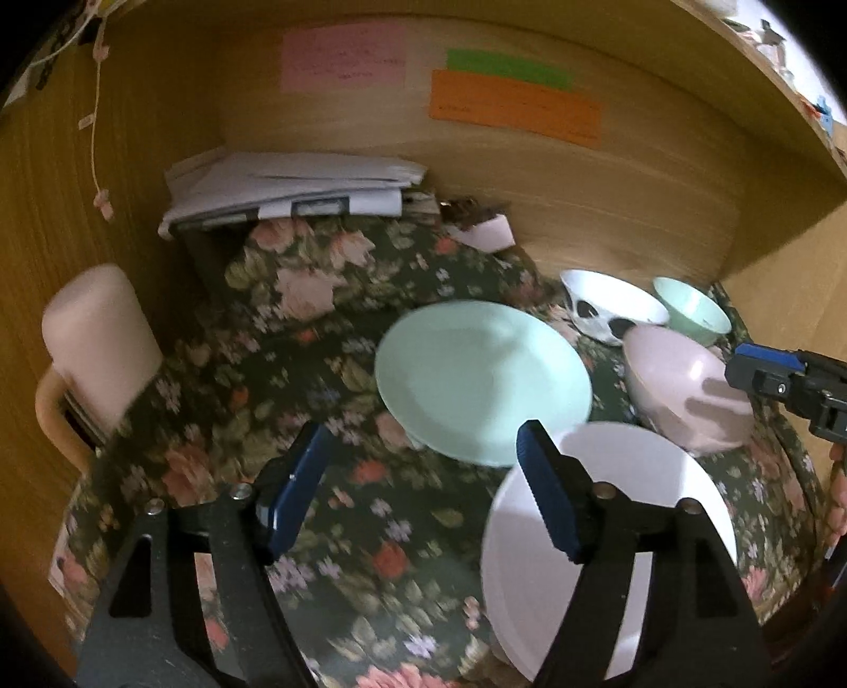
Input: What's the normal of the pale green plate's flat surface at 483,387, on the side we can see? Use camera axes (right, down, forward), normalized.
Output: x=0.07, y=-0.75, z=-0.66
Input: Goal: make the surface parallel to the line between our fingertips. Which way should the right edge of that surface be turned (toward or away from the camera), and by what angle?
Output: Turn it toward the camera by 3°
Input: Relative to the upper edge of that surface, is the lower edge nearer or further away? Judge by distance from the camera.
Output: Nearer
